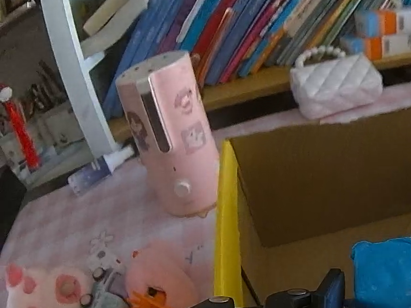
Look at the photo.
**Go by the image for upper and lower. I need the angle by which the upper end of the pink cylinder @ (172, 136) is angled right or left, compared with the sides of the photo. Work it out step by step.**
Ends: upper (150, 58); lower (200, 213)
Result: 18 deg left

